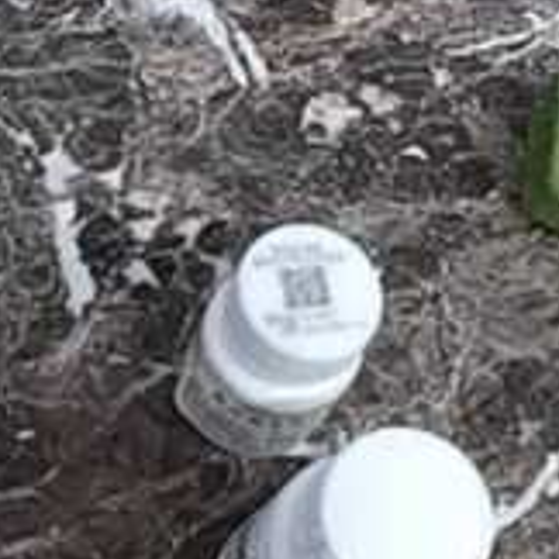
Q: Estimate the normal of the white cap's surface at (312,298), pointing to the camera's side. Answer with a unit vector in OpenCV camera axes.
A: (0.23, -0.43, -0.87)
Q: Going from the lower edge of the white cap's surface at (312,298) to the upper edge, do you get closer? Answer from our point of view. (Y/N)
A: N
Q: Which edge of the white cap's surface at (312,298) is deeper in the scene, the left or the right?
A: The right edge.
